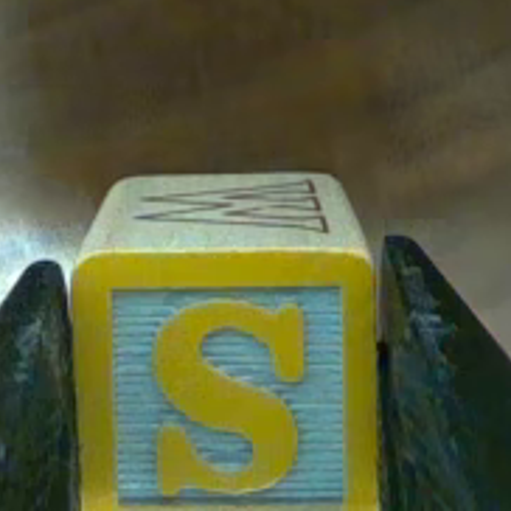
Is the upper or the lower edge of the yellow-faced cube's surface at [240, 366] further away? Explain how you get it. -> Normal (right, down, forward): x=0.01, y=0.28, z=-0.96
Result: the lower edge
